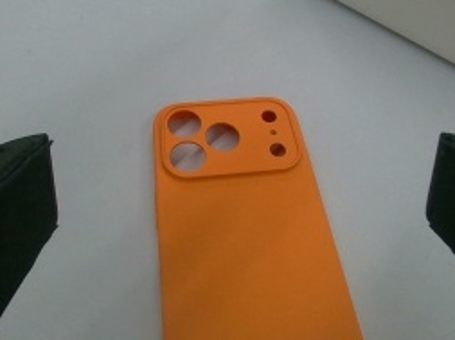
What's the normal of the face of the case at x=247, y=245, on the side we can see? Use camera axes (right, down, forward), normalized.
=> [0.10, -0.44, -0.89]
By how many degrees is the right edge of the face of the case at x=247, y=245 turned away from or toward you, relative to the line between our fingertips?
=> away from me by 2 degrees
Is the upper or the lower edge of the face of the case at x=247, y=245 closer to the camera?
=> the lower edge
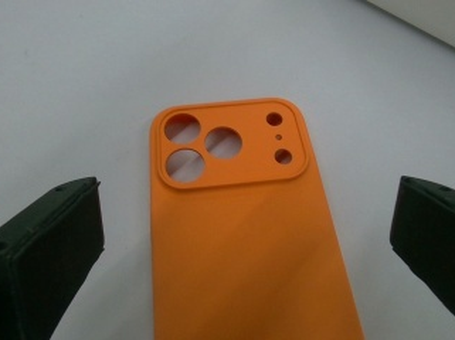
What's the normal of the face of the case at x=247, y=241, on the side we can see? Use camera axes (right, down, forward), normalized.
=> [0.06, -0.40, -0.92]
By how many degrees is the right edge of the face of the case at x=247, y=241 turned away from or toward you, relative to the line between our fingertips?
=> away from me by 1 degree
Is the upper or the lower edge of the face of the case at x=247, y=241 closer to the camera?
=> the lower edge
